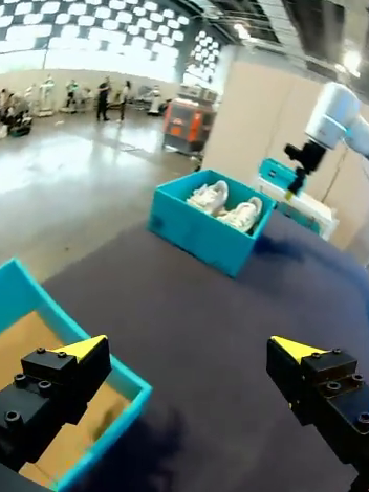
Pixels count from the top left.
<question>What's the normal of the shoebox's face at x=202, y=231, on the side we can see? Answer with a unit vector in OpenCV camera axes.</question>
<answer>x=-0.49, y=0.46, z=-0.74</answer>
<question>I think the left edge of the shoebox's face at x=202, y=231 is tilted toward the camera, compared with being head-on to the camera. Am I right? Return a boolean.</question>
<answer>False</answer>
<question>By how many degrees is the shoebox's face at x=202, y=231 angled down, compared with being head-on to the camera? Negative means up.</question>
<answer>27</answer>
